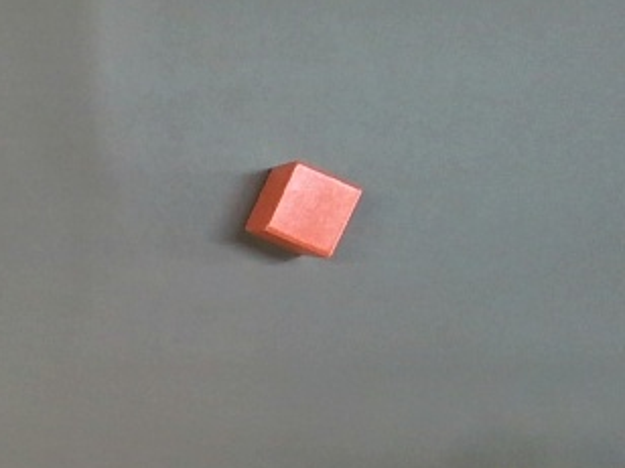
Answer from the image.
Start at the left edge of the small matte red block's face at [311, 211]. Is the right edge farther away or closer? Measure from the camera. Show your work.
Normal (right, down, forward): x=0.36, y=0.01, z=-0.93
Result: Farther away
